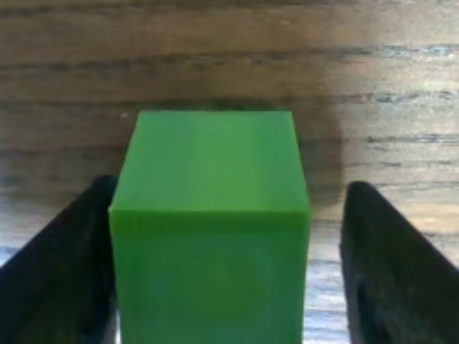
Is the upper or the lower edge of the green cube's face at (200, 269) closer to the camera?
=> upper
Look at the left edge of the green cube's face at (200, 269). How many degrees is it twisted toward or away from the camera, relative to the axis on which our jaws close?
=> 2° toward
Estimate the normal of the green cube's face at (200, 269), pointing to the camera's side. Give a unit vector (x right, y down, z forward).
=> x=0.02, y=0.51, z=-0.86
